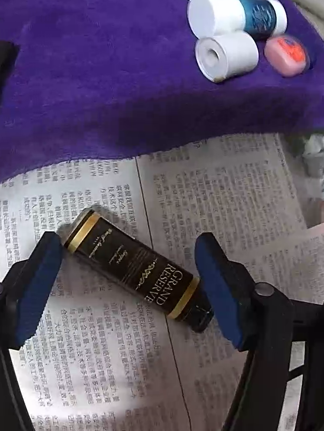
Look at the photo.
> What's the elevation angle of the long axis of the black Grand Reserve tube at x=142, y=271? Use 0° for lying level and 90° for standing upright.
2°.
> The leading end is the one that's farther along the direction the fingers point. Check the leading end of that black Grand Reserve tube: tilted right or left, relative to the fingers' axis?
Left.
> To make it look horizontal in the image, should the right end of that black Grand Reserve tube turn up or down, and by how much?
Turn it 34° up.
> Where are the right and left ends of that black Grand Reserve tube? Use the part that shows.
x=213, y=316 and x=73, y=222
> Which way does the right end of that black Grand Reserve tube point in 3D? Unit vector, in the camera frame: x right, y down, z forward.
(0.82, 0.57, 0.06)
